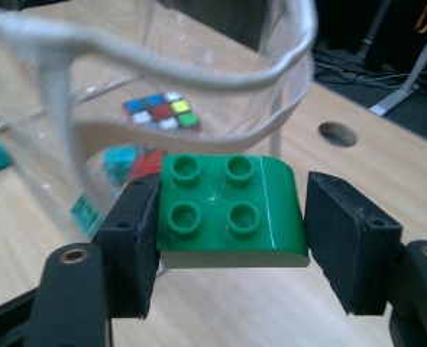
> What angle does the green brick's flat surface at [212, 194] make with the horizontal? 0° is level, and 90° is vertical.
12 degrees
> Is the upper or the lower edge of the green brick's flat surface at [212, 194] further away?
The upper edge
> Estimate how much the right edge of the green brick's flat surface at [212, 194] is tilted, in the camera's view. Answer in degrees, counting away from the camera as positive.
2
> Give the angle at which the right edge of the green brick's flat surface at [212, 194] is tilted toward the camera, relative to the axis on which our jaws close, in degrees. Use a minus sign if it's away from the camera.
-1
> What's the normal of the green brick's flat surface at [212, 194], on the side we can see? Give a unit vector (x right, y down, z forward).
[0.03, -0.53, -0.85]
